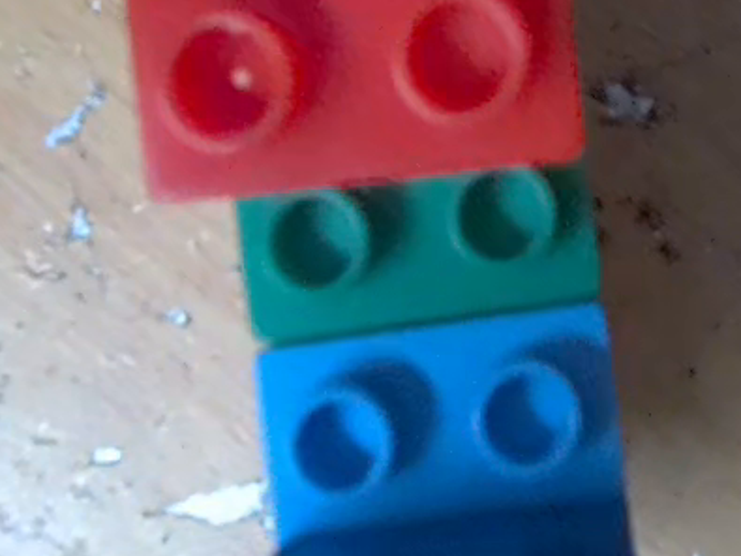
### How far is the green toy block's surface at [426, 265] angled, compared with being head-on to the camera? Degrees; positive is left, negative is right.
5

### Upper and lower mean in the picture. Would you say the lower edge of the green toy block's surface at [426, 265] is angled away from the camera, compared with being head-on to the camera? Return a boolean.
true

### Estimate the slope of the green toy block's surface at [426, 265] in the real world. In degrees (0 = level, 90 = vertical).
6°

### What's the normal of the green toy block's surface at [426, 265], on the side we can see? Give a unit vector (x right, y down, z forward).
[-0.13, 0.19, -0.97]

